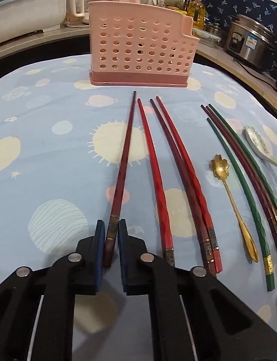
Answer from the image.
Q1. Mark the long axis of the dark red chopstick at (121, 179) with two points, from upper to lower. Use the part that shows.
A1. (135, 91) and (105, 267)

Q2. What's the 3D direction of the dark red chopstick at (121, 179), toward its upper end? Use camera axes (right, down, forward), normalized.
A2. [0.08, -0.83, 0.56]

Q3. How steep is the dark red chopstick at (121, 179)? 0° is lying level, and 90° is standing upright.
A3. 0 degrees

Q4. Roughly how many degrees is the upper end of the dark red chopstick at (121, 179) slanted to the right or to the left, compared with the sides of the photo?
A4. right by 10 degrees

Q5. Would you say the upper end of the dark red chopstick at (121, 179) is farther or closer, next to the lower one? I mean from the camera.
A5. farther

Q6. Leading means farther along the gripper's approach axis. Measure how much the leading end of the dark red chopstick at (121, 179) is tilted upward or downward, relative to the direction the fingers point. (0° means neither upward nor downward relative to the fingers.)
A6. up by 42 degrees

